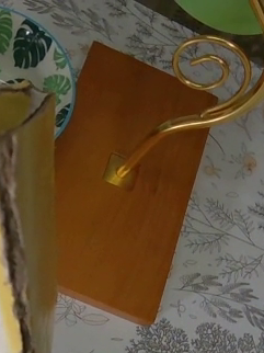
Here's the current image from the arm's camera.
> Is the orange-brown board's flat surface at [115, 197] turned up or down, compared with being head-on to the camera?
up
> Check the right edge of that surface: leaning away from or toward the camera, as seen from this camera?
away from the camera
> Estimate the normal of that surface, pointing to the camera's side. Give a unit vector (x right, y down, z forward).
[0.37, -0.39, -0.84]
